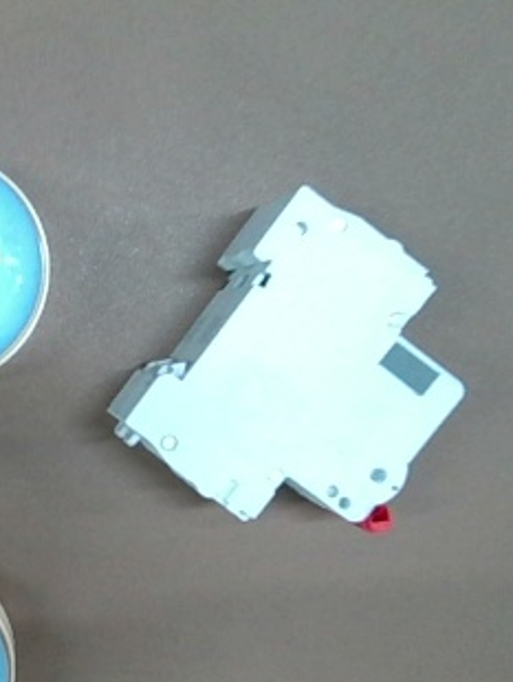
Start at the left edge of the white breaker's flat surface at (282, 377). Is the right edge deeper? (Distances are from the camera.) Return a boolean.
true

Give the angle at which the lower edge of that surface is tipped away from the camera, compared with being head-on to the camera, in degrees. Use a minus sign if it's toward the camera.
3

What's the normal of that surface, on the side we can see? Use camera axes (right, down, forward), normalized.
x=0.29, y=0.00, z=-0.96

